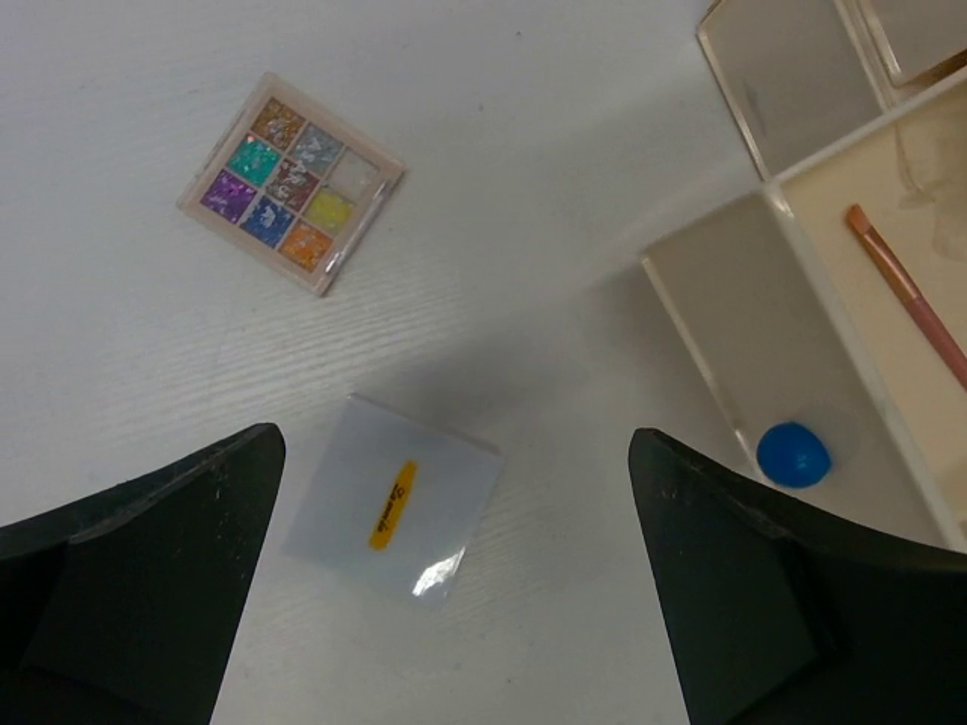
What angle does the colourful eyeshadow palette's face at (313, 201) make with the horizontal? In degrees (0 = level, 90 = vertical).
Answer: 1°.
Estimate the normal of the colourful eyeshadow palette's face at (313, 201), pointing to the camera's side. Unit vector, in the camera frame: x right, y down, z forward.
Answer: (0.16, -0.02, -0.99)
